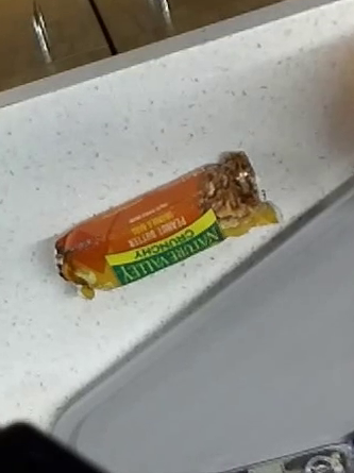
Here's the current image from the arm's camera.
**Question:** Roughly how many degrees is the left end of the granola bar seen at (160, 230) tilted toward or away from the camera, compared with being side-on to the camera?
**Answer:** 2° away.

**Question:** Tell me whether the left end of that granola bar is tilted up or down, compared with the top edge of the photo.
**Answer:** Down.

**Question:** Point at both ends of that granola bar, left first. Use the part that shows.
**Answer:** (60, 274) and (265, 184)

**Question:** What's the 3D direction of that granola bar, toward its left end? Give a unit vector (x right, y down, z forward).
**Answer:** [-0.91, 0.41, 0.02]

